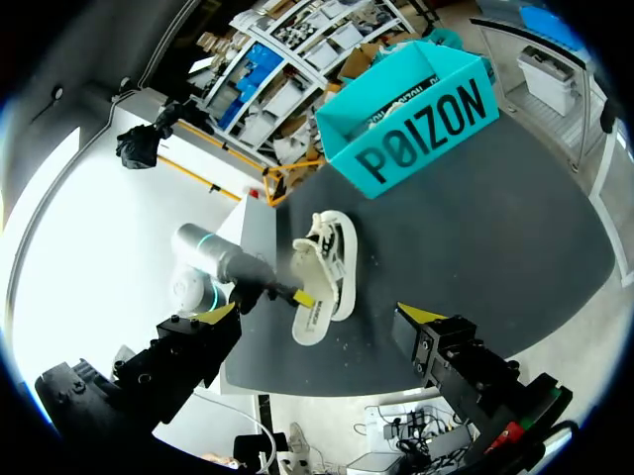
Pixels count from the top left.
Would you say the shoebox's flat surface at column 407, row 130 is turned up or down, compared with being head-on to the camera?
down
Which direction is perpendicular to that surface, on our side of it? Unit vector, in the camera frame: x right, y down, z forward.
(0.06, 0.81, -0.58)
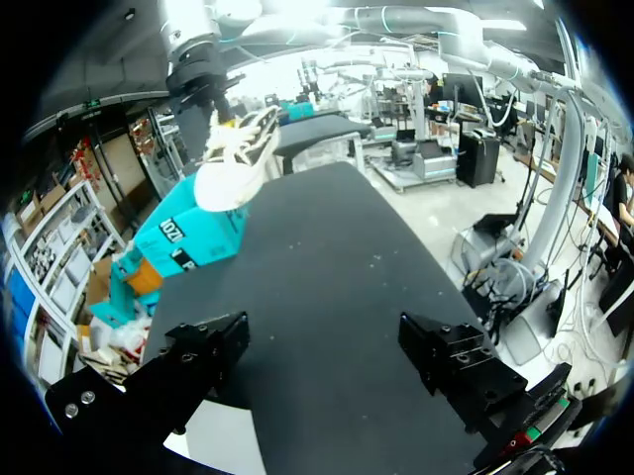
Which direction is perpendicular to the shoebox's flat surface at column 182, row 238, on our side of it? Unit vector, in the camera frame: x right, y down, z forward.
(0.17, 0.60, -0.78)
